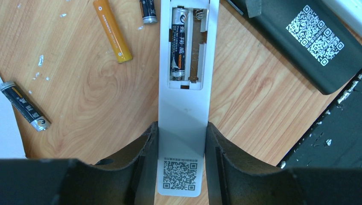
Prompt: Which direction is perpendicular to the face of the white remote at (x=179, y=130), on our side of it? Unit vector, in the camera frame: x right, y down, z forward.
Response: [-0.02, 0.22, -0.98]

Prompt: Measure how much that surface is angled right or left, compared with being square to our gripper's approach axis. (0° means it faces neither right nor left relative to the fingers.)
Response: 1 degree left

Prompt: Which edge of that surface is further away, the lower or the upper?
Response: the lower edge

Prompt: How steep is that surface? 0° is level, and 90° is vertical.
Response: 3 degrees

